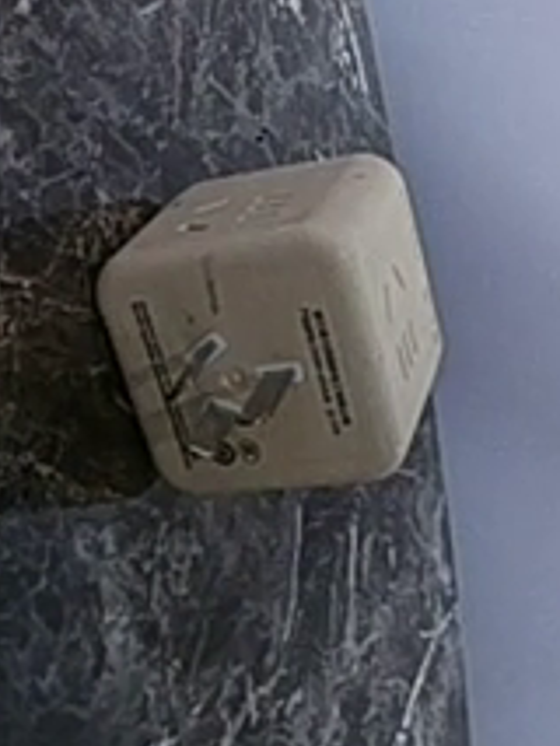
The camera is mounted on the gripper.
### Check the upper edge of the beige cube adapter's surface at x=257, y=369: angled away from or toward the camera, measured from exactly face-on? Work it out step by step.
Normal (right, down, forward): (-0.25, 0.42, -0.87)
Result: Toward

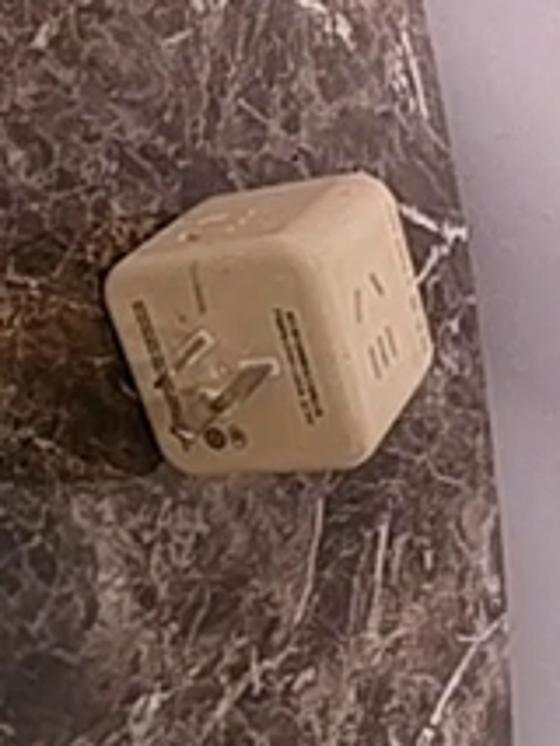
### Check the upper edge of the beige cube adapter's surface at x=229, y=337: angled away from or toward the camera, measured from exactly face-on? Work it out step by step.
Normal (right, down, forward): (-0.38, 0.39, -0.84)
Result: Toward

